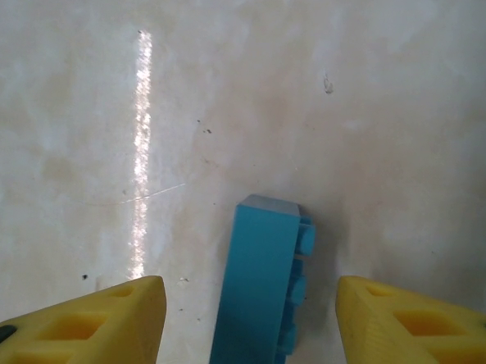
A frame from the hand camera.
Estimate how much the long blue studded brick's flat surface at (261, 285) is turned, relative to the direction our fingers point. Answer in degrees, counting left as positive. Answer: 8
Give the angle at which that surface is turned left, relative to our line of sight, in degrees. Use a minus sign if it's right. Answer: 6
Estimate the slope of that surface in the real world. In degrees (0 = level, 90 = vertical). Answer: 1°
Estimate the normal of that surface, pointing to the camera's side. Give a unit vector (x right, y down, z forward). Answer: [-0.15, 0.05, -0.99]
